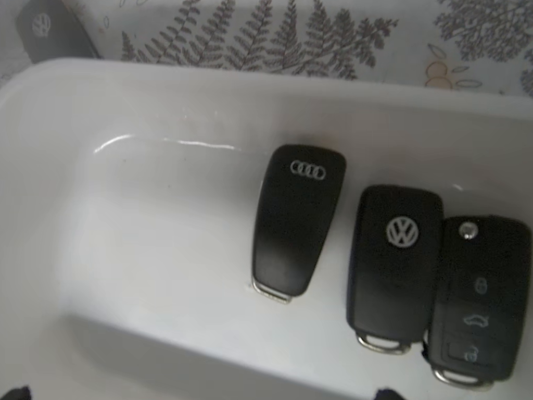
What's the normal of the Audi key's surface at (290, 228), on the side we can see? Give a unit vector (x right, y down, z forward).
(-0.04, 0.01, -1.00)
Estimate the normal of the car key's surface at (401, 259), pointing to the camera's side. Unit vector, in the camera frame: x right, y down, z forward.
(-0.01, 0.03, -1.00)
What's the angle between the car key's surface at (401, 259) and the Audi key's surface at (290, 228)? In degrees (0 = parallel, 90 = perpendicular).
2 degrees
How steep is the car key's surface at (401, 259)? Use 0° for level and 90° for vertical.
3 degrees
